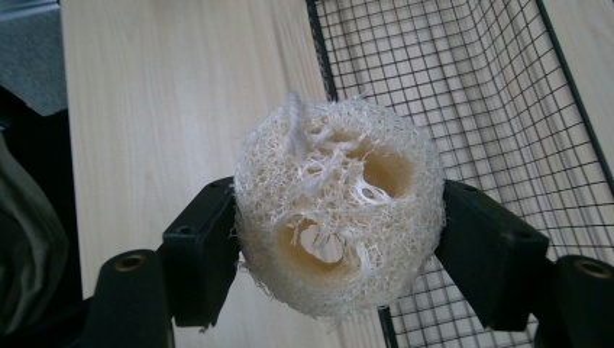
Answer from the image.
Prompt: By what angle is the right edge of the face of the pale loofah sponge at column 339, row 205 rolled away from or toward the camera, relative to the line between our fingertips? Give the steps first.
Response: Normal (right, down, forward): [0.01, 0.01, -1.00]
Line between the fingertips: [1.00, 0.01, 0.01]
Result: 0°.

